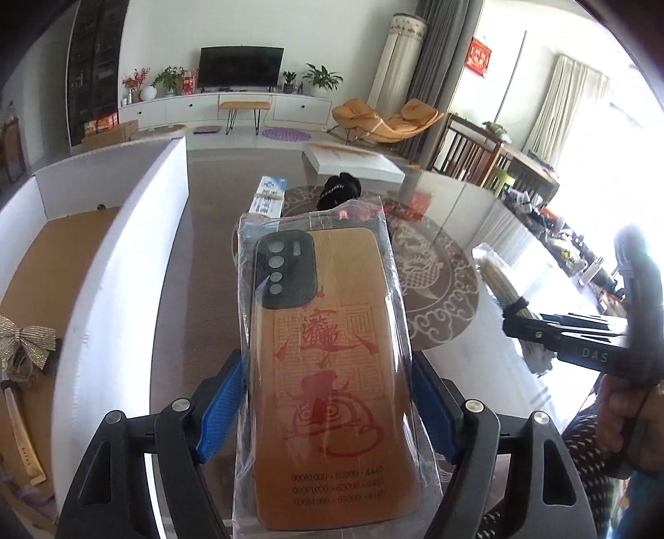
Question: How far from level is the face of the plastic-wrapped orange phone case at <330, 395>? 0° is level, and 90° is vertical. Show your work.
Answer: Normal (right, down, forward): [0.01, -0.58, -0.81]
Up: [0.22, -0.70, -0.68]
Result: 16°

